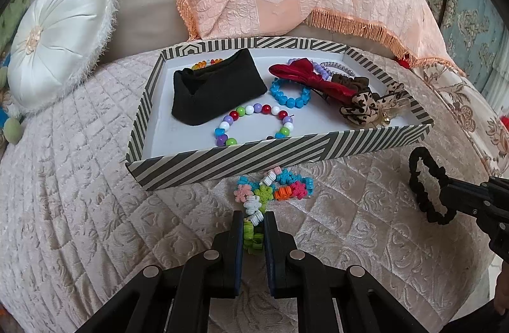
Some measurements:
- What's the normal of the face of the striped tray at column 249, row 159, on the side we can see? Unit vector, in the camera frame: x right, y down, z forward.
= (0.23, 0.81, -0.53)
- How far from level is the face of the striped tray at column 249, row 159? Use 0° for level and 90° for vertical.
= 87 degrees
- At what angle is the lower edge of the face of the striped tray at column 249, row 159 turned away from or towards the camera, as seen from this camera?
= Away from the camera by 55 degrees
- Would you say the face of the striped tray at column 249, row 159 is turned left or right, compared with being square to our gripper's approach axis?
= Right
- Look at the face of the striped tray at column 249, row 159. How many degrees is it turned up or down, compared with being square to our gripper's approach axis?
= Down by 43 degrees
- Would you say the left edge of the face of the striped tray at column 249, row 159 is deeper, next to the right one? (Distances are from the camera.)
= No
